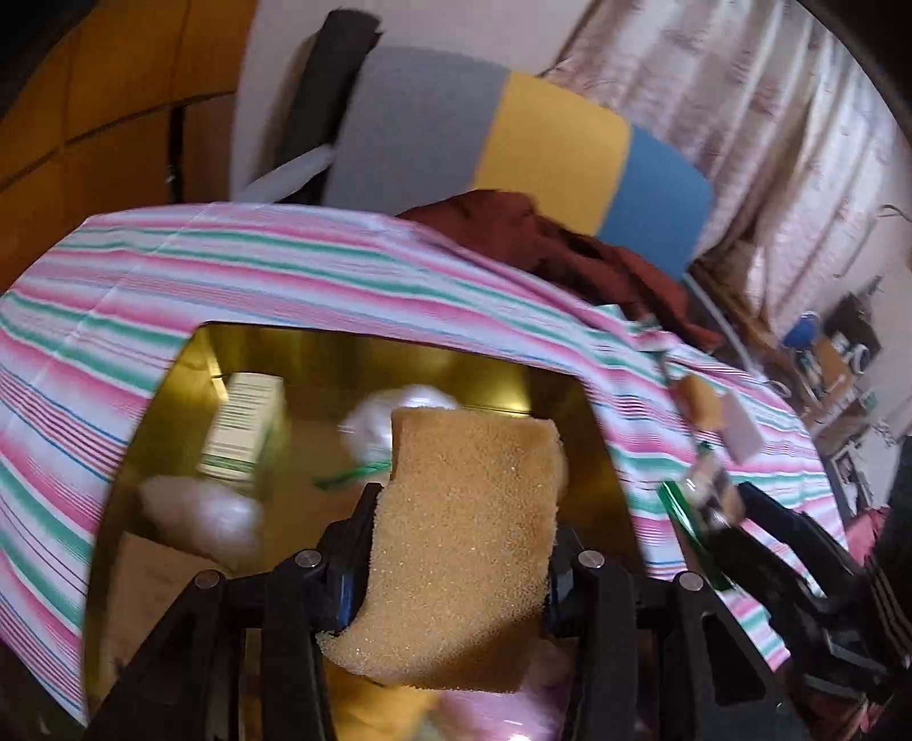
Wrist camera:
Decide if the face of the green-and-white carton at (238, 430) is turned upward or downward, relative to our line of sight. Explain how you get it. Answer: Normal (right, down, forward): [0.32, -0.67, -0.66]
Result: up
